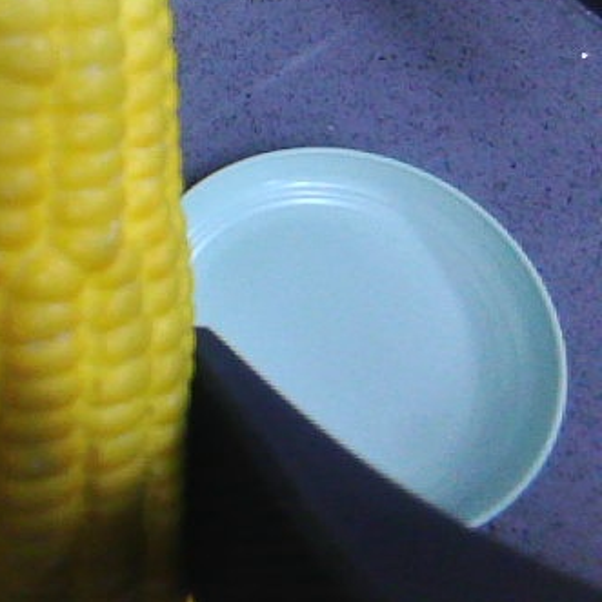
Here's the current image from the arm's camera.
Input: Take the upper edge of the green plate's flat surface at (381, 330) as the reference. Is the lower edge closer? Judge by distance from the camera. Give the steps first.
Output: Normal (right, down, forward): x=0.18, y=-0.36, z=-0.91
Result: yes
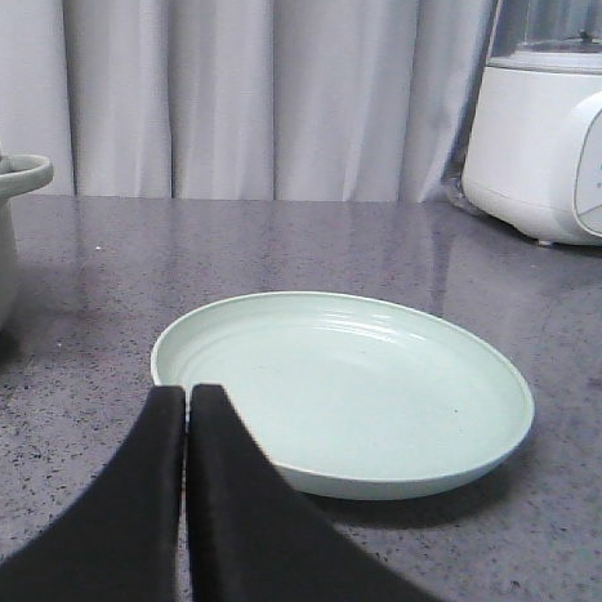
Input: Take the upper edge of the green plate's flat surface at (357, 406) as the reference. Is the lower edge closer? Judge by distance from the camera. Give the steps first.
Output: Normal (right, down, forward): x=0.06, y=-0.91, z=-0.42
Result: yes
